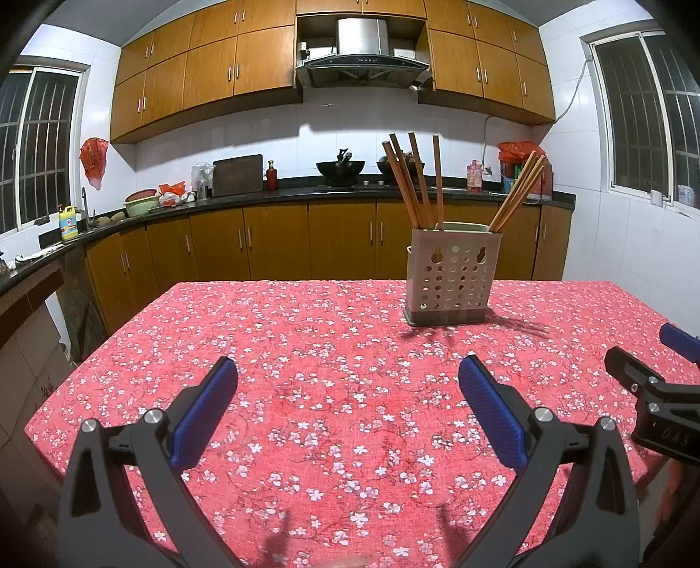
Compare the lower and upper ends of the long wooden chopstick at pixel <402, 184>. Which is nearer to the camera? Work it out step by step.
Ends: lower <417, 228>; upper <384, 141>
Axis, upper to lower (right, down, forward): (0.40, 0.74, 0.54)
Result: Upper.
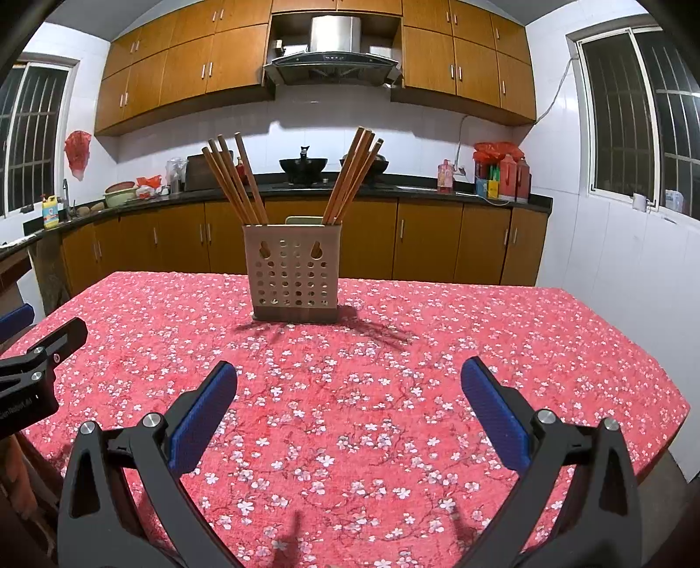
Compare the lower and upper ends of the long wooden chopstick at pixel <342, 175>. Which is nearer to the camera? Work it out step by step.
Ends: lower <324, 224>; upper <361, 127>
Axis, upper to lower (right, down, forward): (-0.34, 0.69, 0.63)
Result: Upper.
